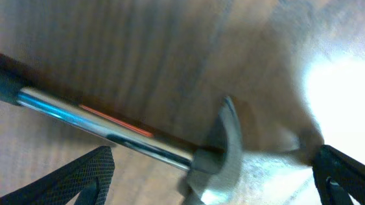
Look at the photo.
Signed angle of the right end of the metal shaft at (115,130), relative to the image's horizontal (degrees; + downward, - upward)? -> 22
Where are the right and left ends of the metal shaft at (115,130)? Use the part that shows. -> (192,160) and (19,92)
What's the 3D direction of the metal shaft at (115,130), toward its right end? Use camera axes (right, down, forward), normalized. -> [0.93, 0.38, -0.04]
